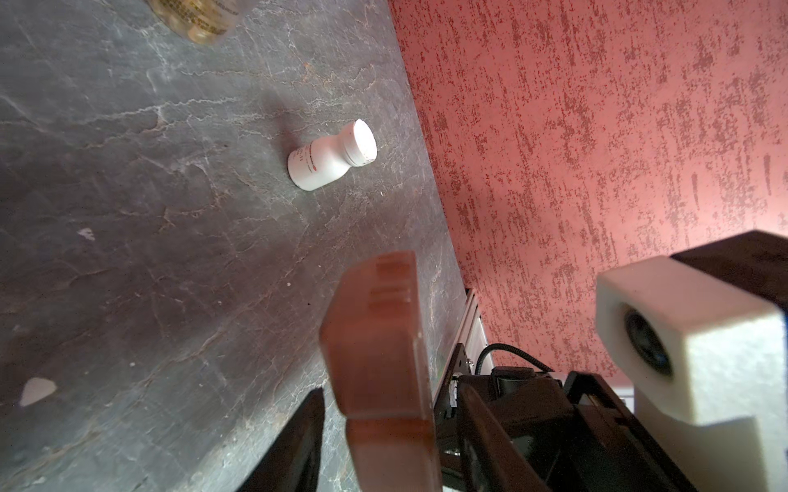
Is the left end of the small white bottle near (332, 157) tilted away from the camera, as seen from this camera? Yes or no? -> Yes
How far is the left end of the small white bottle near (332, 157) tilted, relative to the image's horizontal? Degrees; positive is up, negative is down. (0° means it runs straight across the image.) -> -27
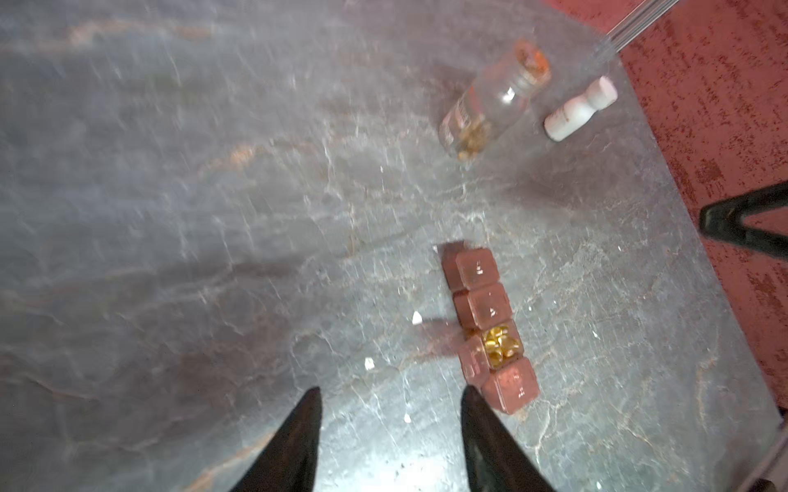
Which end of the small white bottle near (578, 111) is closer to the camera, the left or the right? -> The right end
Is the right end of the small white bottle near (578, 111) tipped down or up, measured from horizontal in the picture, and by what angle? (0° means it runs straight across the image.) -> Up by 37°
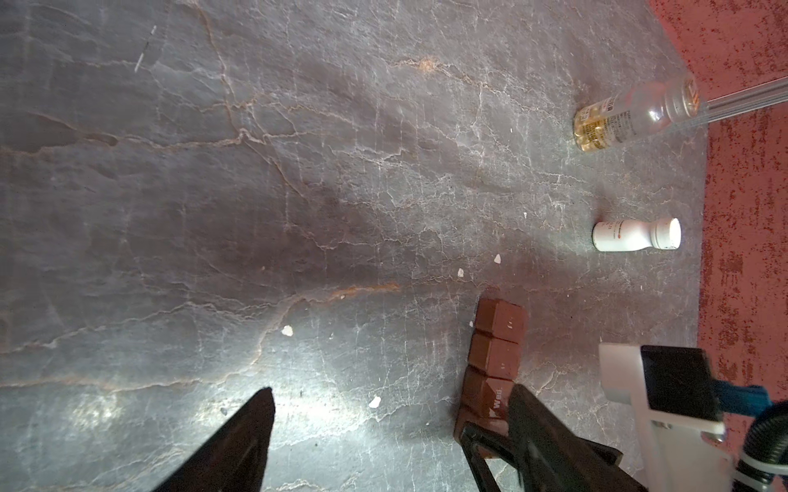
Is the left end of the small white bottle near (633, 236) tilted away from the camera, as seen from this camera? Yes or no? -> Yes
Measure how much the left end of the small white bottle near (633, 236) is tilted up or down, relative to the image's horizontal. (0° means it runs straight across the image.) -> Down by 3°
